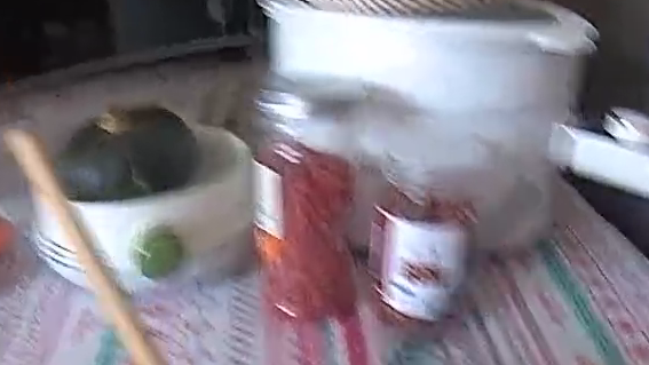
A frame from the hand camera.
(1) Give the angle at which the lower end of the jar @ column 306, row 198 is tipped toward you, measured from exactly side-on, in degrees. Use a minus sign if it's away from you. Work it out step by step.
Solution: Ends: lower column 308, row 320; upper column 304, row 78
Axis, upper to lower (right, down, forward): [0.01, 0.95, 0.31]
Result: -20
